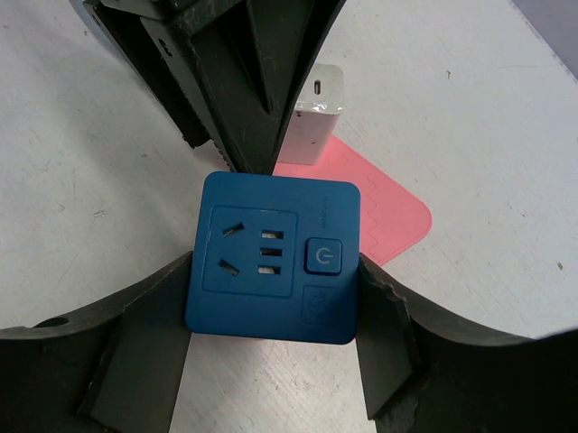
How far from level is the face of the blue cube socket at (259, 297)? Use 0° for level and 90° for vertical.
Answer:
17°
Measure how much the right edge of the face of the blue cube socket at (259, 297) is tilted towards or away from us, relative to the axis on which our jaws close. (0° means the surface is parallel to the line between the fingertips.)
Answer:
2° away from us
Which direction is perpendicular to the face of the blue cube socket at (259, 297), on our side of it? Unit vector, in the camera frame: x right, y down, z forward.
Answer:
(0.03, -0.29, -0.96)
